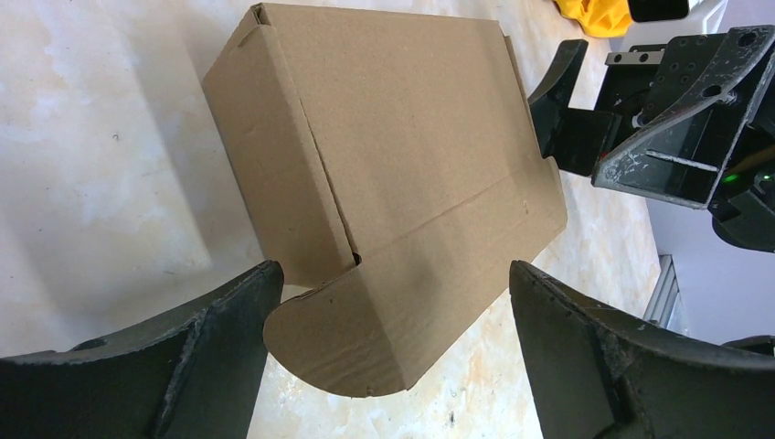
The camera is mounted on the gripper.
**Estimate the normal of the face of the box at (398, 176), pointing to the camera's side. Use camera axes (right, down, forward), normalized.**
[0.68, -0.17, -0.72]

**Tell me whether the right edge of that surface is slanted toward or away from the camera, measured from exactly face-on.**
away

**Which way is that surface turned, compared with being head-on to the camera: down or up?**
up

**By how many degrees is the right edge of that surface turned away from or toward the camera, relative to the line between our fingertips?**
43° away

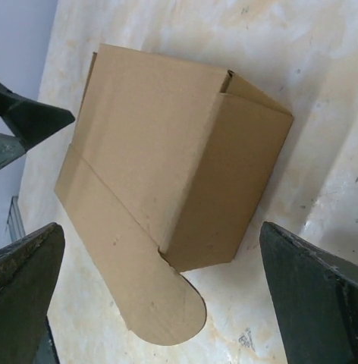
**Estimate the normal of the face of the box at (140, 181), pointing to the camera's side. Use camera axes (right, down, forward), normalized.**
[-0.78, -0.13, -0.61]

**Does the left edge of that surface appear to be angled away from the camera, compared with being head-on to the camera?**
yes

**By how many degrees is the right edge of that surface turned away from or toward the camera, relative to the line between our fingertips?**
53° toward

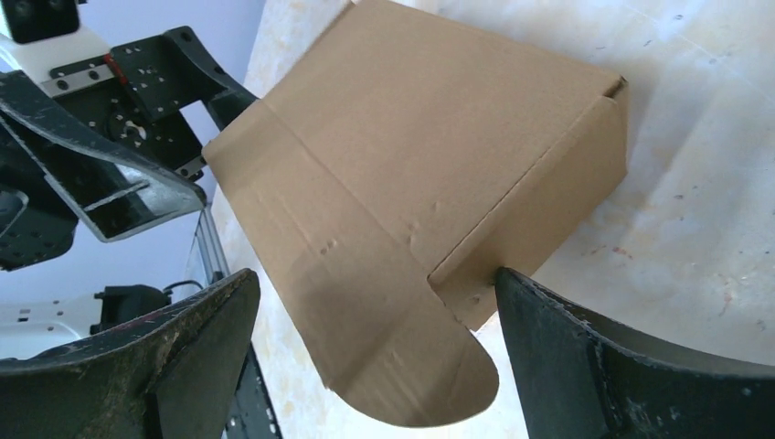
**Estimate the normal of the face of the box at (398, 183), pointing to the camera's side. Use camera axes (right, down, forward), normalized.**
[-0.48, -0.42, -0.77]

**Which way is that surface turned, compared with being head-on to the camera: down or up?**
up

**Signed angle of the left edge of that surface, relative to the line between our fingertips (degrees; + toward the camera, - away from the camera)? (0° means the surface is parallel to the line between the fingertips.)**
-30

